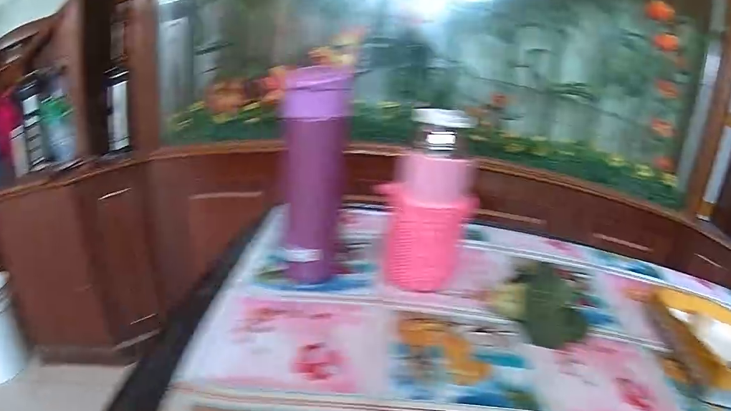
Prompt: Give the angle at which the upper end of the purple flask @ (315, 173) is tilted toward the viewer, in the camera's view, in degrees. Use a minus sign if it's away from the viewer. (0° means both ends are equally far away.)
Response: 15

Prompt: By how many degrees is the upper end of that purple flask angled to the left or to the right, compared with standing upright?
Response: 1° right

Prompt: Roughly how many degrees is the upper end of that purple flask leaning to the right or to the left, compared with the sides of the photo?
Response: 4° right

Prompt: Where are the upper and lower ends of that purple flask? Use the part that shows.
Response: (325, 65) and (309, 283)

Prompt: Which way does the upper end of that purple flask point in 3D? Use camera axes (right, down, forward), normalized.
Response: x=0.11, y=-0.95, z=-0.30

